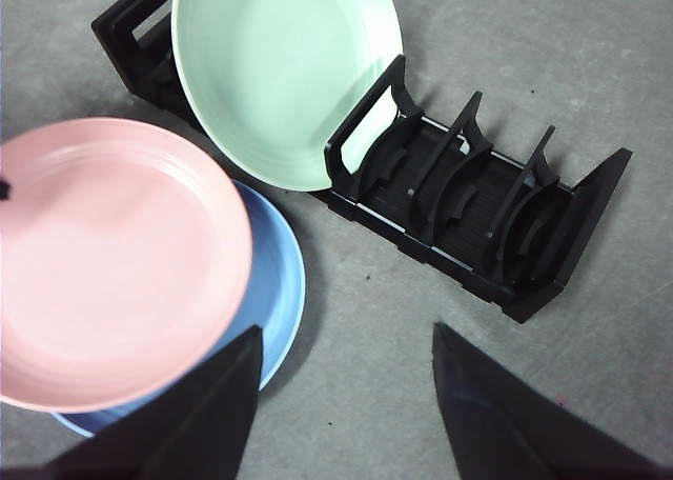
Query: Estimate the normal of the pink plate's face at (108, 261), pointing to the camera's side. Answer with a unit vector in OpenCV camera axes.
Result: (0.13, -0.25, -0.96)
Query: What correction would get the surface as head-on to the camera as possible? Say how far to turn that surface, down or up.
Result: Turn it down by 13°.
